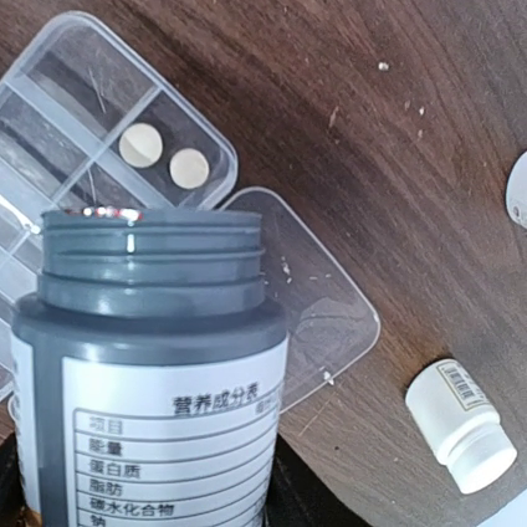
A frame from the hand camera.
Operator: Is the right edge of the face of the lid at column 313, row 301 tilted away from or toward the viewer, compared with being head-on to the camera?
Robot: Away
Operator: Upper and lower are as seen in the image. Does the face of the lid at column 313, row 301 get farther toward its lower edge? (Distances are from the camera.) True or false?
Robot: True
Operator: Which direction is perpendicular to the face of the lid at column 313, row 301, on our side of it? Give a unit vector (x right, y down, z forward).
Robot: (0.25, 0.46, -0.85)
